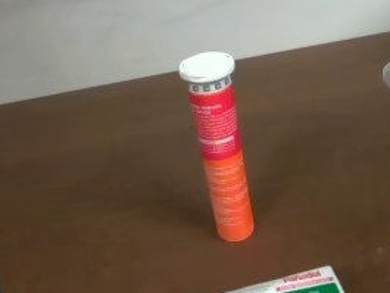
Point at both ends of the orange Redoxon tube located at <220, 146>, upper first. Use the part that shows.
<204, 52> and <237, 241>
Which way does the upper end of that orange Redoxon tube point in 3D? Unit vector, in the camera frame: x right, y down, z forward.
(-0.17, -0.80, -0.58)
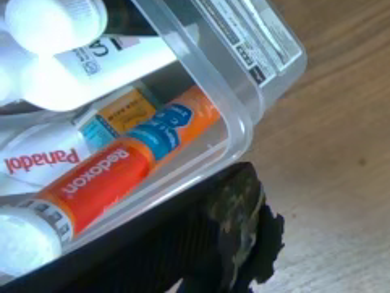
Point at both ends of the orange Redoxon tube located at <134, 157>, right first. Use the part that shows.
<210, 100> and <40, 226>
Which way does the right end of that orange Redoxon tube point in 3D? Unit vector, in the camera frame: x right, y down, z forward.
(0.54, -0.50, 0.68)
